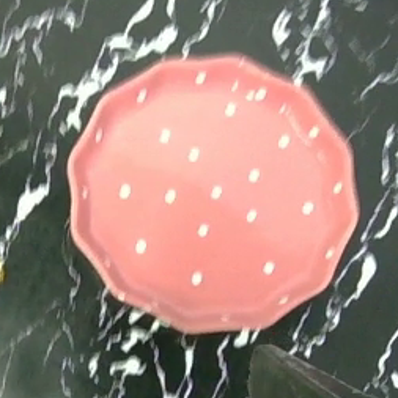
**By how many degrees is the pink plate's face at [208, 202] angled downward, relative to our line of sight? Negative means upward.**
-18

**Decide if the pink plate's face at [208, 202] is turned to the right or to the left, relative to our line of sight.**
right

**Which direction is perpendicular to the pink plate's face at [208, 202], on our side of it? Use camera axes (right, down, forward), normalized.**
x=0.16, y=-0.30, z=-0.94

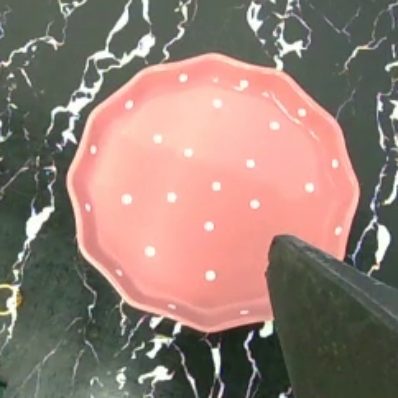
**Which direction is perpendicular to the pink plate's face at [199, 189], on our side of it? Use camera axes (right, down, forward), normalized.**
x=0.05, y=-0.25, z=-0.97

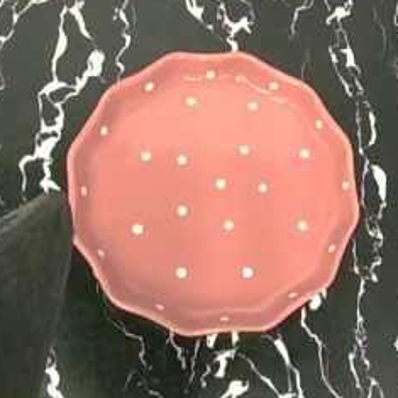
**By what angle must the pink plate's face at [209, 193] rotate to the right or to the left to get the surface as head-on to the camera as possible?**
turn it left by 5°

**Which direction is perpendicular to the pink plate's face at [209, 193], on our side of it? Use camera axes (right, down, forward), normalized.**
x=0.07, y=-0.22, z=-0.97

